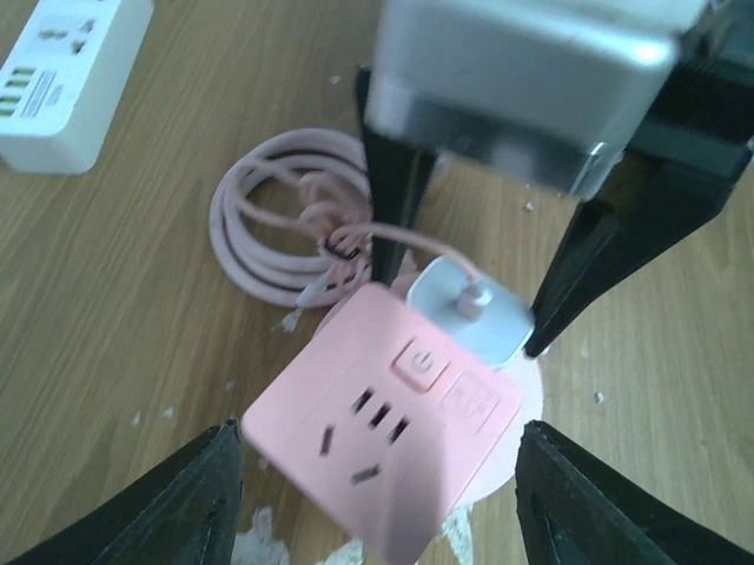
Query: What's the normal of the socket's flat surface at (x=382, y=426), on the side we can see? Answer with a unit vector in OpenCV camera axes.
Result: x=0.03, y=-0.43, z=-0.90
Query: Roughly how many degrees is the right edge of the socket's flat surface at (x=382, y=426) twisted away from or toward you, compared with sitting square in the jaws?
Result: Away by 3°.
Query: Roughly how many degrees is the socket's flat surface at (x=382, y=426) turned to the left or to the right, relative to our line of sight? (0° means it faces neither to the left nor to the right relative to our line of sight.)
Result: Right by 3°.
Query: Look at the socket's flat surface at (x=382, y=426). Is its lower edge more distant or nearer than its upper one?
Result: Nearer.
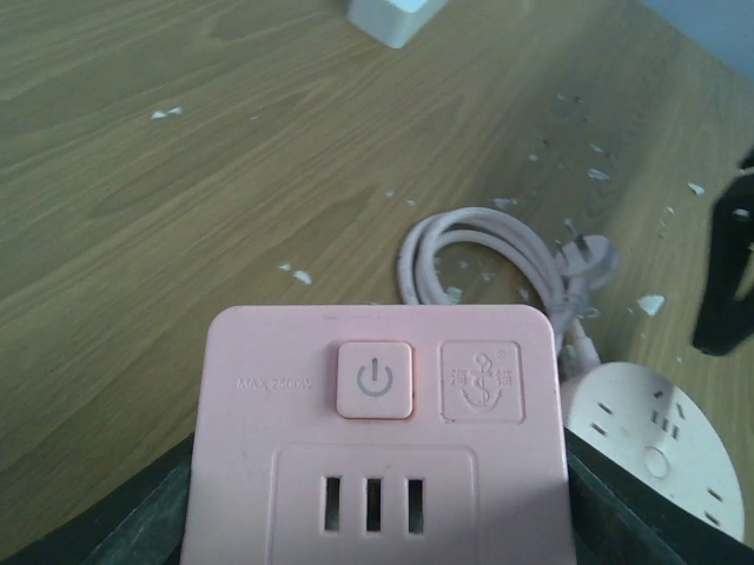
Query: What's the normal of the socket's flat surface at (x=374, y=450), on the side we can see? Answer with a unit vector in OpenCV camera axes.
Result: x=-0.06, y=-0.33, z=-0.94
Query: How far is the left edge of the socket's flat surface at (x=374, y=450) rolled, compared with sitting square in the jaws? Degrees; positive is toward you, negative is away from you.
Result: -3
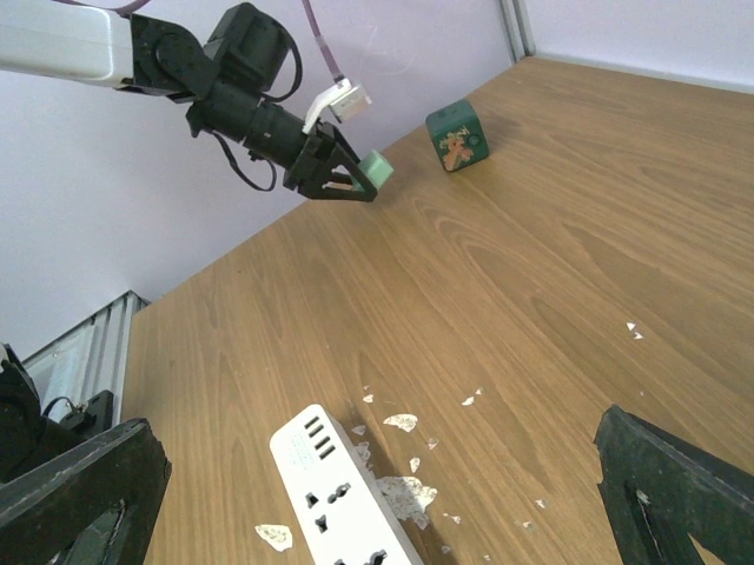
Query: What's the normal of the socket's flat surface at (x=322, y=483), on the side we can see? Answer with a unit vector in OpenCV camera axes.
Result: x=-0.42, y=-0.67, z=-0.61
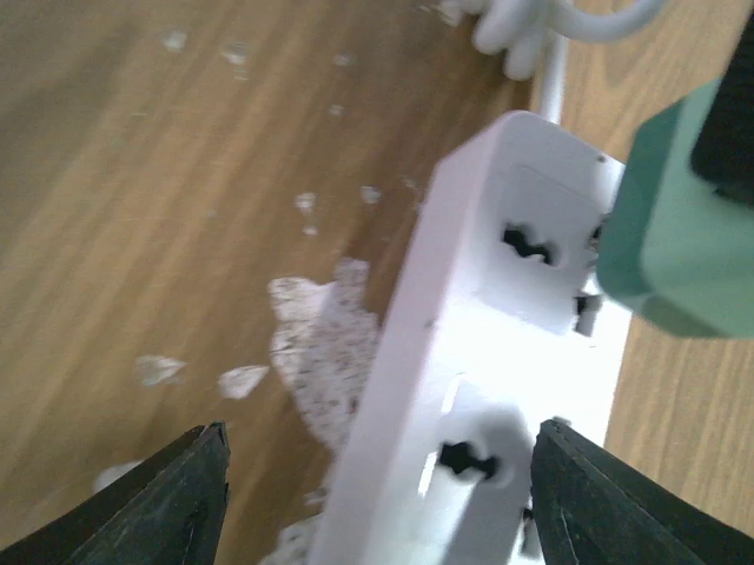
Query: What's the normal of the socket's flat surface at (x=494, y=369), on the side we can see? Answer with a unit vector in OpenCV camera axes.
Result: x=0.31, y=-0.11, z=-0.94
